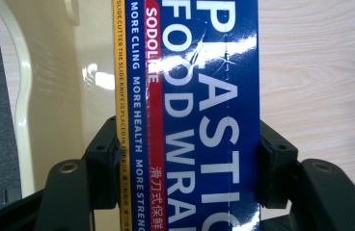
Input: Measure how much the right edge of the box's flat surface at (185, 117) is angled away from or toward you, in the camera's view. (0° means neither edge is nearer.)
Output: away from me by 9°
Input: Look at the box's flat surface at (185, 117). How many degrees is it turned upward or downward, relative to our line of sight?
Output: downward by 2°
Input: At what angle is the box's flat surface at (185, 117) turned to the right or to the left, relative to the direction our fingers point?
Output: to the right by 3°
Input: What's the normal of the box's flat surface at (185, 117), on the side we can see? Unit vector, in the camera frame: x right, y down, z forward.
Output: (0.12, 0.03, -0.99)
